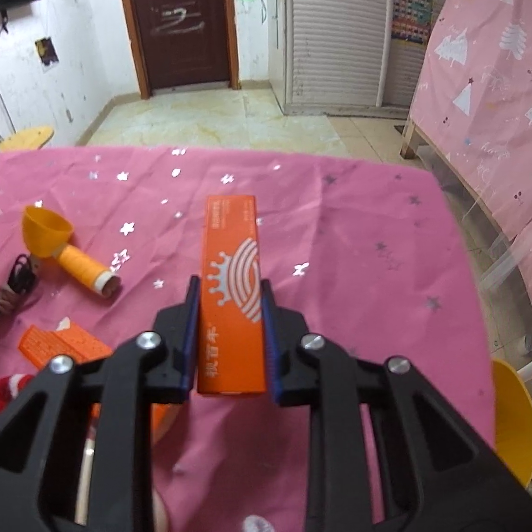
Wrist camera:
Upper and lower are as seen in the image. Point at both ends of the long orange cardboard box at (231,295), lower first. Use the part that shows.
(229,395) and (232,194)
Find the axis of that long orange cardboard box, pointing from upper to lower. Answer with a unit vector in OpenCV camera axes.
[0.05, 0.89, -0.46]
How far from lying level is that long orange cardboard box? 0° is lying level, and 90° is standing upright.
7 deg
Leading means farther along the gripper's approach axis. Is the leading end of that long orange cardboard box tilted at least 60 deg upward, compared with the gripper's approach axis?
no
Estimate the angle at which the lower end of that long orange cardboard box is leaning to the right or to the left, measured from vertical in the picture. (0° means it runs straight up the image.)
1 deg left
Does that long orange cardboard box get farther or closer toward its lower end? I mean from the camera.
closer
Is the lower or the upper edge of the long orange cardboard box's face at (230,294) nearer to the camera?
lower
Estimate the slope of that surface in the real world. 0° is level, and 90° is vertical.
8 deg
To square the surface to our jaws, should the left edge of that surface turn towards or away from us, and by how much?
turn it 1 deg towards us
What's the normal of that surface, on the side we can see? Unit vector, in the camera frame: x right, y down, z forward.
[0.09, -0.46, -0.88]
